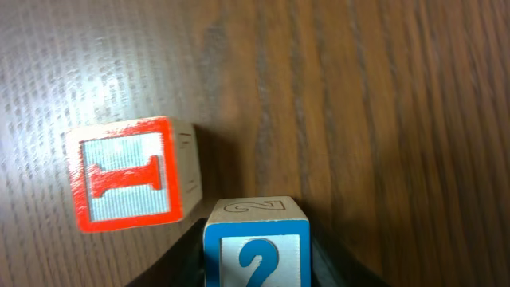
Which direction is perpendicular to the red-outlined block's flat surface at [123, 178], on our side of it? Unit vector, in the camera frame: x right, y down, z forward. x=0.03, y=0.01, z=-1.00
